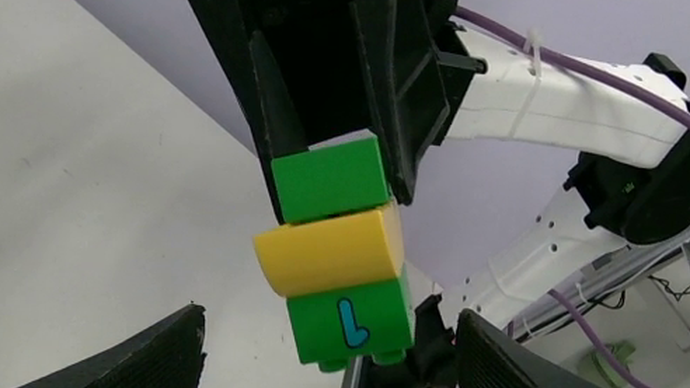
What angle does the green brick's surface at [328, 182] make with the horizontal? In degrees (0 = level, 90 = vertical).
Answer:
66°
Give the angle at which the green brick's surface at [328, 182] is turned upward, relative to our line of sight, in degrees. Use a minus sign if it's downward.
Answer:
14
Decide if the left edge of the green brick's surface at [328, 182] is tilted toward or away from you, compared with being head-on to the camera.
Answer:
Away
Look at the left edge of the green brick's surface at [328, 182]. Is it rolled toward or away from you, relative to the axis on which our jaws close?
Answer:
Away
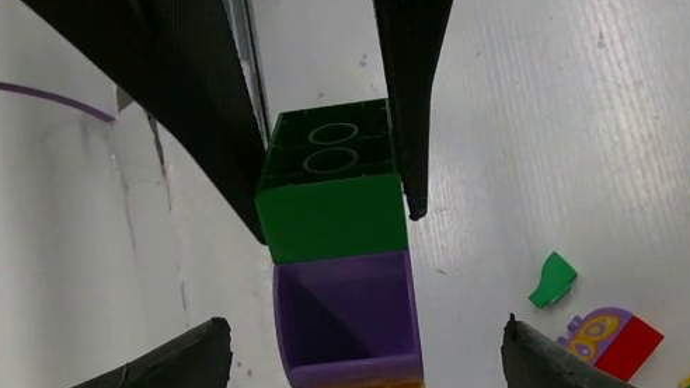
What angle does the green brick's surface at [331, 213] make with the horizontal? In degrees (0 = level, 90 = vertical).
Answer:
44°
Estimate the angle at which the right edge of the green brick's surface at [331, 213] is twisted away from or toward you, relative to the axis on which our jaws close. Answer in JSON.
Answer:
{"direction": "away", "degrees": 3}
